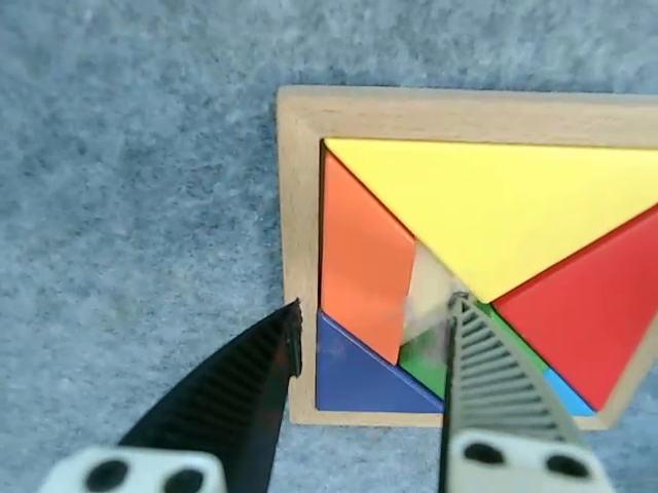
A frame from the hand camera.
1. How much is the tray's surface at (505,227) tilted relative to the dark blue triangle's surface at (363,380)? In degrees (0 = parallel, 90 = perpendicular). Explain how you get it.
Normal (right, down, forward): x=-0.02, y=0.57, z=-0.82
Other normal: x=-0.02, y=0.56, z=-0.83
Result: 1 degree
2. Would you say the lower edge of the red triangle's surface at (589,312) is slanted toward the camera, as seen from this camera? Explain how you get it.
Normal (right, down, forward): x=0.01, y=0.56, z=-0.83
Result: no
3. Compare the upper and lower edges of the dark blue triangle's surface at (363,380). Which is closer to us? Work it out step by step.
Normal (right, down, forward): x=-0.02, y=0.56, z=-0.83
Result: upper
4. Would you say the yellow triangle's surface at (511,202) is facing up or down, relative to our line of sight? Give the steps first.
Normal (right, down, forward): x=-0.01, y=0.56, z=-0.83
Result: down
